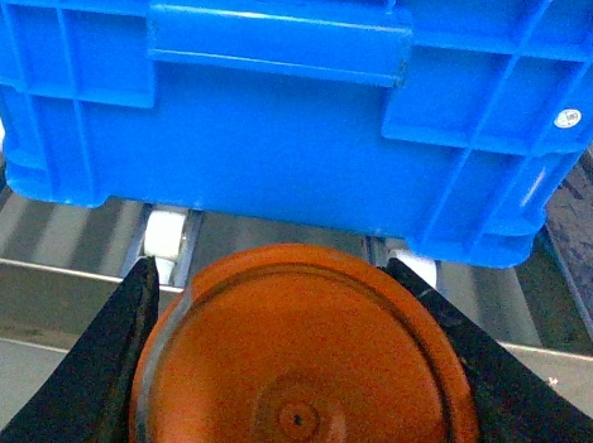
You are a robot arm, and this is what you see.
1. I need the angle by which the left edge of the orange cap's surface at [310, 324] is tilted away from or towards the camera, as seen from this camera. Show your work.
Normal (right, down, forward): (0.17, -0.34, -0.92)
Result: 11° towards
